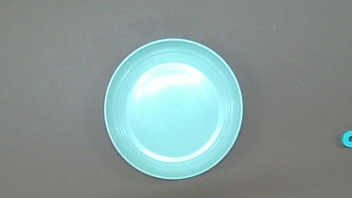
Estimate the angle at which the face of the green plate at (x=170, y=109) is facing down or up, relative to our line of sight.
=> 1° up
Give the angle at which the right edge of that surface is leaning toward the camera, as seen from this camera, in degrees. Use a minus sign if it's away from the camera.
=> -3
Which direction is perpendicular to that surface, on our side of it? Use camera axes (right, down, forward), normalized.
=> x=0.07, y=-0.04, z=-1.00
